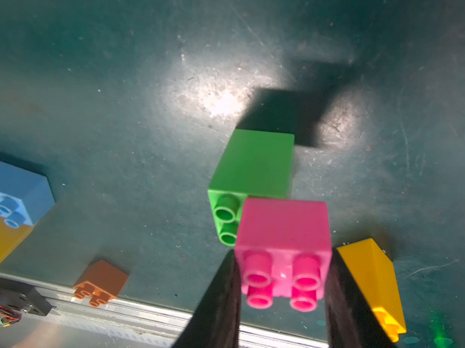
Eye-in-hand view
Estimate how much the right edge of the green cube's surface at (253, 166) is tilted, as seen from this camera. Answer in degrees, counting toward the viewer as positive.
1

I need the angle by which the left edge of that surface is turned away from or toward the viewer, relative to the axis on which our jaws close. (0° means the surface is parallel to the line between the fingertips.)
Toward by 3 deg.

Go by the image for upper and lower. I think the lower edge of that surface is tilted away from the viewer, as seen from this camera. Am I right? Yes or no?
No.

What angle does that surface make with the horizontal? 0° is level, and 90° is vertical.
87 deg.

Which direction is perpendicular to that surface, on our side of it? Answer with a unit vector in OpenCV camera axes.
(-0.06, -0.67, -0.74)

